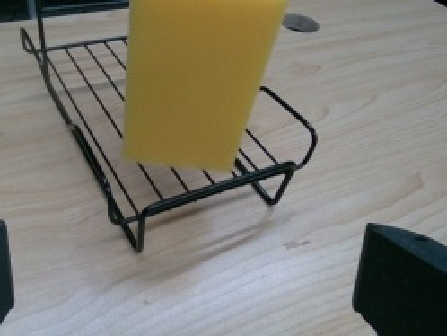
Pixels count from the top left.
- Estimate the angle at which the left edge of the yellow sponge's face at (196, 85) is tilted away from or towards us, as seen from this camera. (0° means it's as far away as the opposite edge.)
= 3 degrees towards us.
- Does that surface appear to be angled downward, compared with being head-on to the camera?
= Yes.
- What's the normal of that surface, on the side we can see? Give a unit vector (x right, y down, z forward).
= (0.09, 0.68, -0.73)
